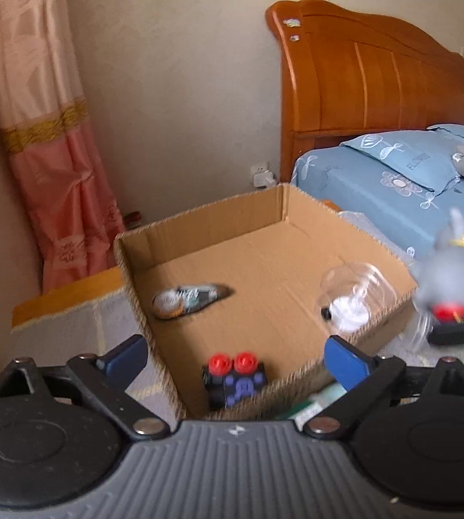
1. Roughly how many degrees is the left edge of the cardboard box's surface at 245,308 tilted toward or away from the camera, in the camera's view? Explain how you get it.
Normal (right, down, forward): x=-0.05, y=-0.79, z=-0.62
Result: away from the camera by 1°
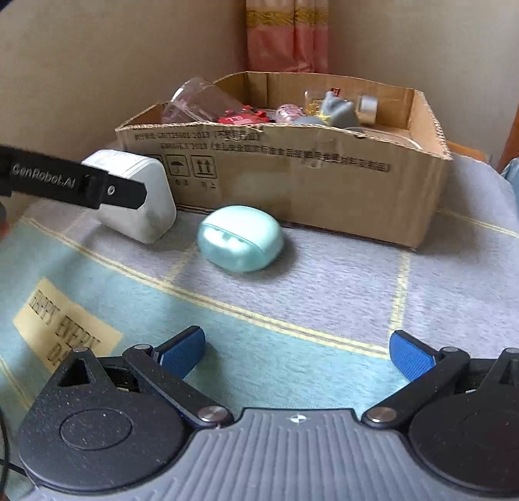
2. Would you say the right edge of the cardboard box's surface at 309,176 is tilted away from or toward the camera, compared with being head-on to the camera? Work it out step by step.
Normal (right, down, forward): x=-0.35, y=0.68, z=-0.64
Result: toward the camera
